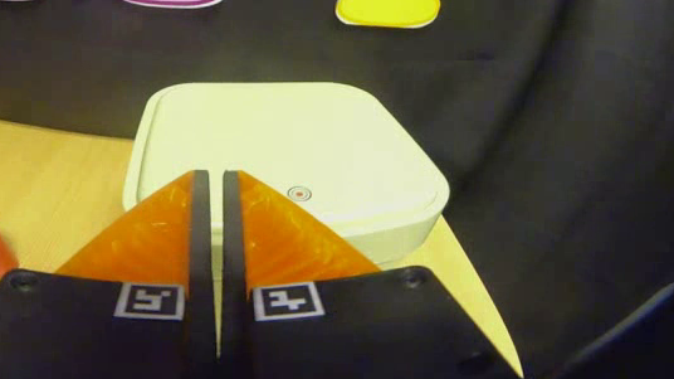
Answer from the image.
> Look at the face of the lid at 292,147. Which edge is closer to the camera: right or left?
The left edge.
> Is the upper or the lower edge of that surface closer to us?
The lower edge.
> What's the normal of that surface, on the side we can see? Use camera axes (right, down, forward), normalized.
[0.16, -0.73, -0.66]
